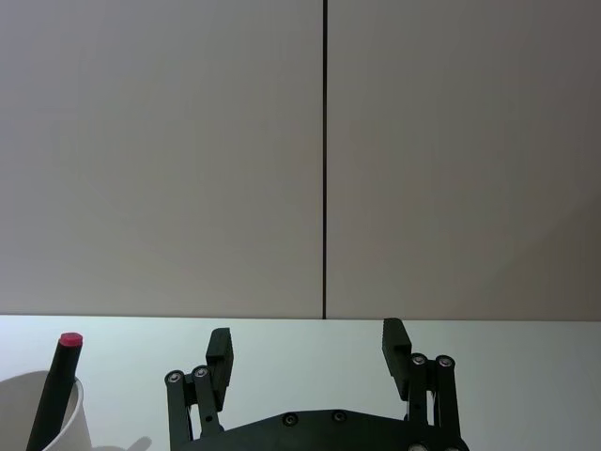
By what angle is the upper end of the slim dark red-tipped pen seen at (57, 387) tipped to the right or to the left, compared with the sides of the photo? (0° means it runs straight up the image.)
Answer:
Right by 16 degrees.
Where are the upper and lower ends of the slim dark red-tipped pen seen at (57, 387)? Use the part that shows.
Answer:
(73, 332) and (39, 450)
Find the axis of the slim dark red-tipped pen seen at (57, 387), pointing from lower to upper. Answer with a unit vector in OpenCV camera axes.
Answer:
x=0.24, y=-0.97, z=0.07
